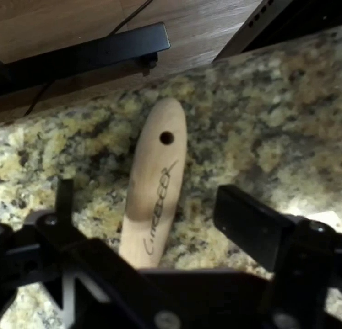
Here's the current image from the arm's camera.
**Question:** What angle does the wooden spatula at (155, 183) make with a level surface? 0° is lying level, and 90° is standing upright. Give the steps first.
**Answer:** Ends: upper (171, 98); lower (139, 268)
Axis, lower to upper (right, down, forward): x=0.18, y=-0.98, z=0.06
Up: x=0.14, y=-0.03, z=-0.99
Result: 0 degrees.

